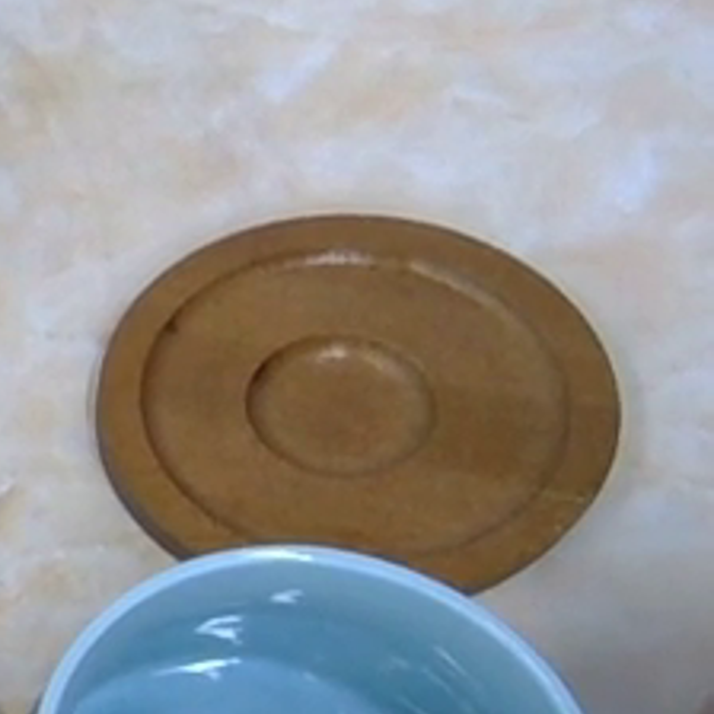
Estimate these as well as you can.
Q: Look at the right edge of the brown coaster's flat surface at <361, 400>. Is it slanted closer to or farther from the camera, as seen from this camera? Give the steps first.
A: Normal (right, down, forward): (0.16, -0.46, -0.87)
Result: farther
